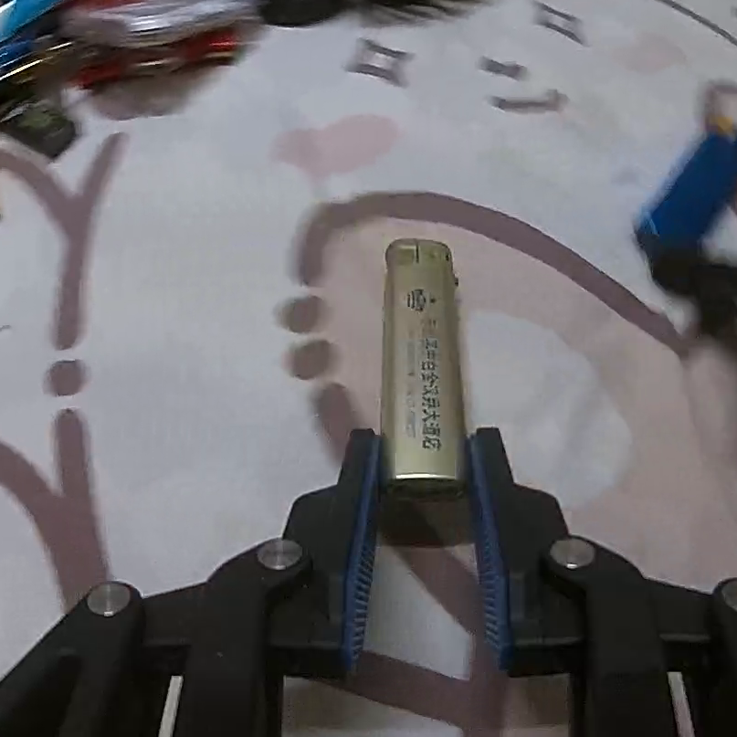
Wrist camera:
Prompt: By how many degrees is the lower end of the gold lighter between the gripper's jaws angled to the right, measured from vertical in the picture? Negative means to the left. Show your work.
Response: Ends: lower 423,495; upper 418,239
Result: 1

